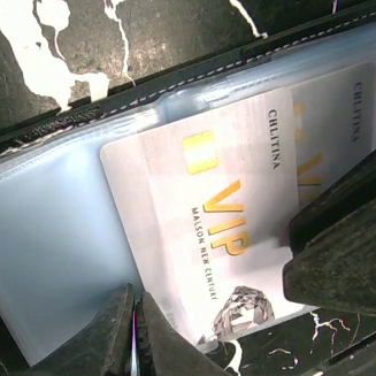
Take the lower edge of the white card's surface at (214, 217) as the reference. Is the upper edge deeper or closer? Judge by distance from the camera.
closer

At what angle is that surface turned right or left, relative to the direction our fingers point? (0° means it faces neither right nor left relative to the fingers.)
16° right

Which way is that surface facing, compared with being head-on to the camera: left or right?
right

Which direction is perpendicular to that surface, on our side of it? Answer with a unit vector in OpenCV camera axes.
x=0.34, y=0.39, z=-0.86

